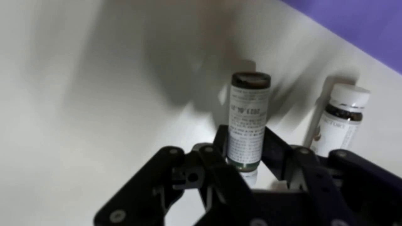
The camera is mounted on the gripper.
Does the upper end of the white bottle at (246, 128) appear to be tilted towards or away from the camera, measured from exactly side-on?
towards
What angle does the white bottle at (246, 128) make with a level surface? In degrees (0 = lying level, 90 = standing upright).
4°
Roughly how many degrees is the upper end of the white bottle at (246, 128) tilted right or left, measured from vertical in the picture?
2° right
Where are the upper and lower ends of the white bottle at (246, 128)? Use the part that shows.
(248, 71) and (245, 186)
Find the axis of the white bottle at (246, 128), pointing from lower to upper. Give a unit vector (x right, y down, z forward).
(-0.04, -0.95, -0.32)
